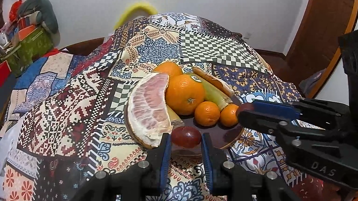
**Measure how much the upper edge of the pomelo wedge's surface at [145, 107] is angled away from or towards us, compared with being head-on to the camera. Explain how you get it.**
Normal (right, down, forward): x=0.00, y=-0.62, z=-0.78
Result: 36° away

